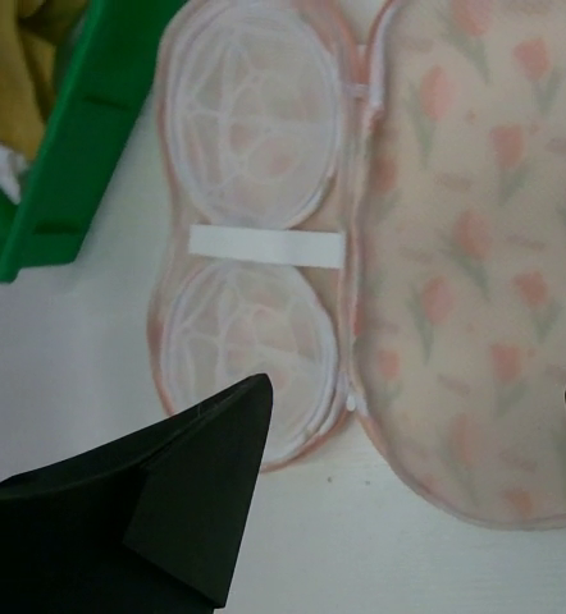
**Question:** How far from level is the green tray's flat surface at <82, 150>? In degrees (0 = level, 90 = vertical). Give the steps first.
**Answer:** Normal (right, down, forward): [0.68, 0.67, -0.30]
Up: [-0.67, 0.09, -0.74]
Result: 80°

